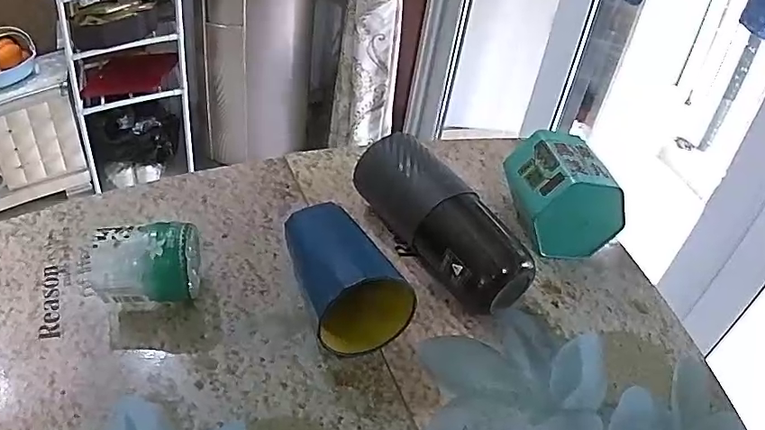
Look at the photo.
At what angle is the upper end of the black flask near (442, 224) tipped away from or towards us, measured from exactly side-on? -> away by 26°
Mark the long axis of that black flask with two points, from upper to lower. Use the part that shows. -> (365, 149) and (514, 302)
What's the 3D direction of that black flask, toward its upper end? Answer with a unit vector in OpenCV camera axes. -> [-0.59, -0.64, 0.49]
